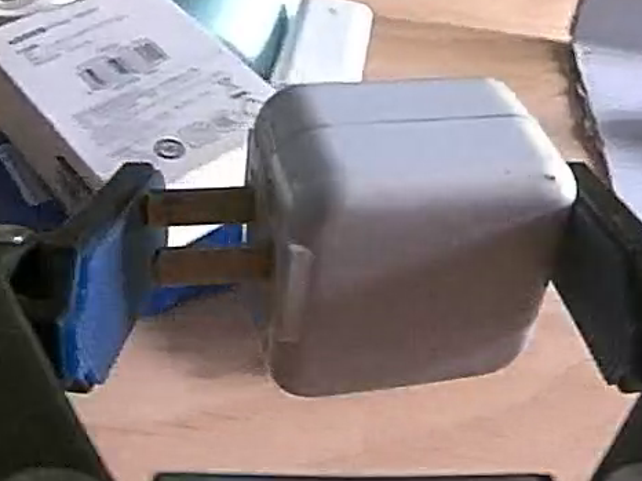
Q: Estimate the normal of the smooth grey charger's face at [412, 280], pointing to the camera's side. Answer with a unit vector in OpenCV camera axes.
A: x=0.13, y=0.64, z=-0.76
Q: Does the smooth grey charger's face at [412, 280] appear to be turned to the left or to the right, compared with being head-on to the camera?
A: Right.
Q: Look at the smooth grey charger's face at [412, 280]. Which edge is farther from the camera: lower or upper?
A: Lower.
